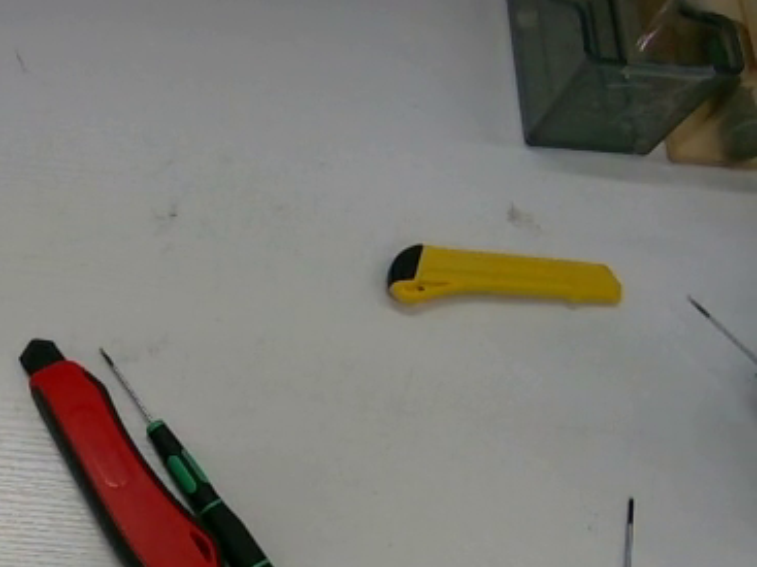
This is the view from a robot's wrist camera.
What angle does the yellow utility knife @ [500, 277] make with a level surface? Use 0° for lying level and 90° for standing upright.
4°.
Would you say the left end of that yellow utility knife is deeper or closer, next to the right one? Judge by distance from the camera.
Closer.
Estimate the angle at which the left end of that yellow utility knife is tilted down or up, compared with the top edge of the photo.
Up by 4°.
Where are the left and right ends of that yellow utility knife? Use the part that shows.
[388, 268] and [624, 285]
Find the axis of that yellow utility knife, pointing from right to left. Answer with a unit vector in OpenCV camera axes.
[-0.91, -0.10, -0.41]
